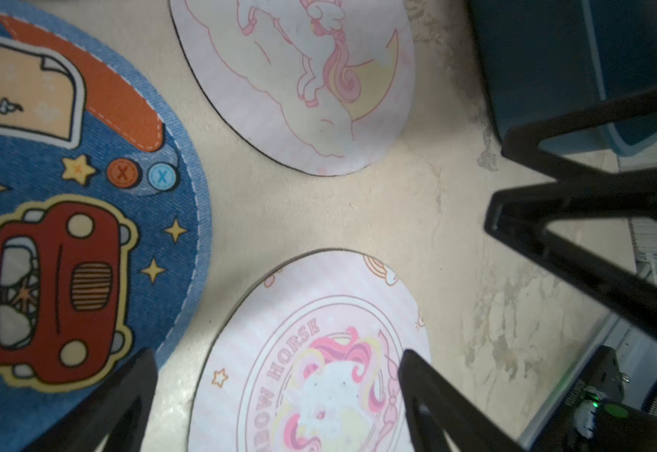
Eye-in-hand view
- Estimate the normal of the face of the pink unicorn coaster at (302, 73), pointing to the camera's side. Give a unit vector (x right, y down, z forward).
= [0.55, -0.02, -0.83]
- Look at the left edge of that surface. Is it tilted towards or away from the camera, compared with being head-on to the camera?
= towards
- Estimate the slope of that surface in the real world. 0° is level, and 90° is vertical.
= 0 deg
